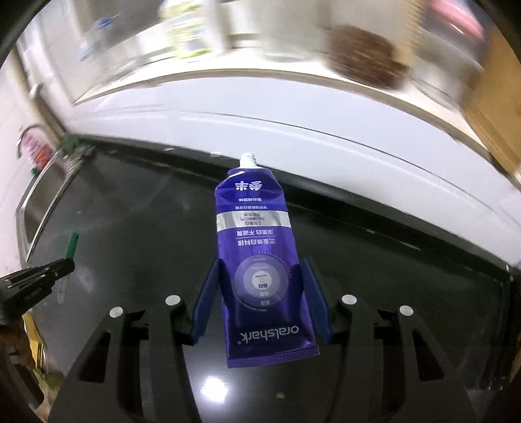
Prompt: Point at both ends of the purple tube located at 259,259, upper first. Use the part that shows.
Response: 242,154 and 277,363

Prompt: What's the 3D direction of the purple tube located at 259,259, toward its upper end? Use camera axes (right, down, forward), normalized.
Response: x=-0.16, y=-0.87, z=0.46

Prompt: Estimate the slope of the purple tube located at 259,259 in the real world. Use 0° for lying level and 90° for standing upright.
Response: 4°.

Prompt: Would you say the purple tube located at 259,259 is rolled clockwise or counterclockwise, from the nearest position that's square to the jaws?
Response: Counterclockwise.

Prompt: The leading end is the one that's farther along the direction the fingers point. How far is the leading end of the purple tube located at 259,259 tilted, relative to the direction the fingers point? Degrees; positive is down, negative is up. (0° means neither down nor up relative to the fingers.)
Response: -48

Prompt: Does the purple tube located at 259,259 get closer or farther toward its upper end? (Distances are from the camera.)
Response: Farther.

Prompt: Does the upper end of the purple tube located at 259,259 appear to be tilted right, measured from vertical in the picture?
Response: No.

